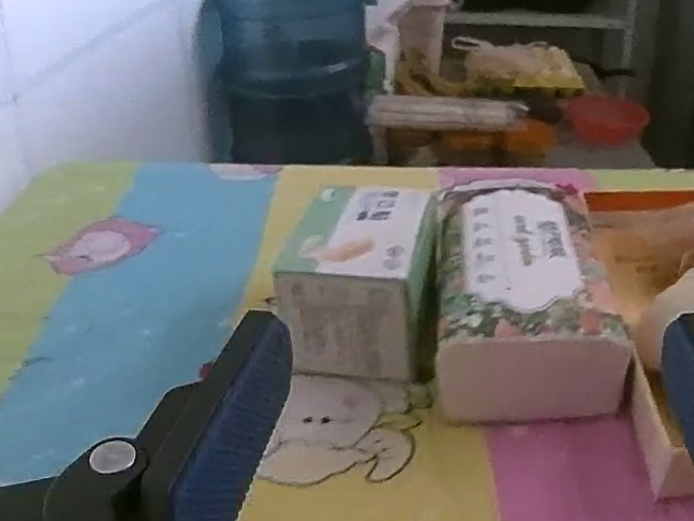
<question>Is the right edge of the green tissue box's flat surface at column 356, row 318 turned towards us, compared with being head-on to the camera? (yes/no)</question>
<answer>yes</answer>
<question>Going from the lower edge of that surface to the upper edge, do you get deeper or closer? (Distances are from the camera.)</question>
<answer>closer</answer>
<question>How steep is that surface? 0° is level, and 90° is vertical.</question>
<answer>88°</answer>
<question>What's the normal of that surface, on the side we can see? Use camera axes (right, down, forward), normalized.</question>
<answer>(-0.25, 0.53, -0.81)</answer>
